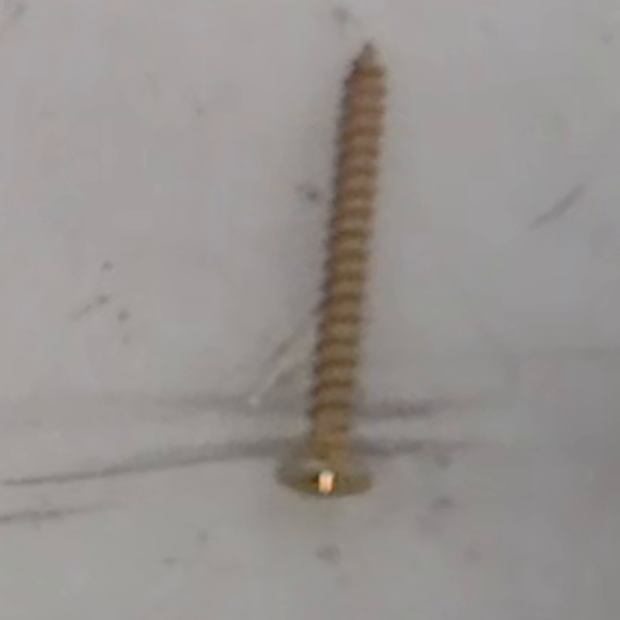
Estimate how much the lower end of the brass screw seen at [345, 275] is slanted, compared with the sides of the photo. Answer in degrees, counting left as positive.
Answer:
6
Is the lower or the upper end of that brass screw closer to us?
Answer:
Lower
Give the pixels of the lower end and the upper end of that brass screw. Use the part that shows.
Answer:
[324, 498] and [368, 42]
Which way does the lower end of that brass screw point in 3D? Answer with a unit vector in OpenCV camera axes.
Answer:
[-0.07, 0.91, -0.41]
